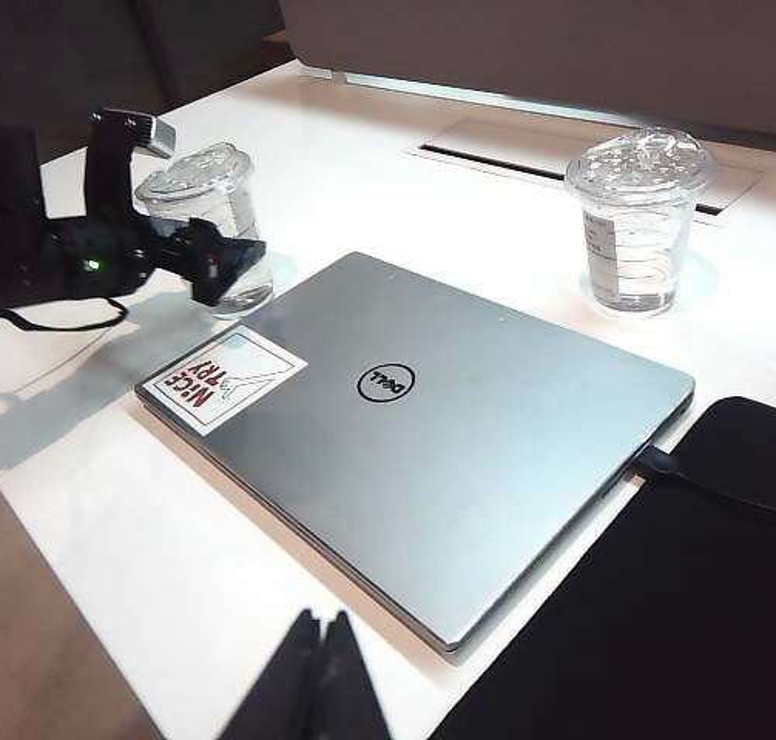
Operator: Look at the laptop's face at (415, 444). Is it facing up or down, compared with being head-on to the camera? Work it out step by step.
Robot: Normal (right, down, forward): x=-0.17, y=-0.76, z=-0.62
Result: up
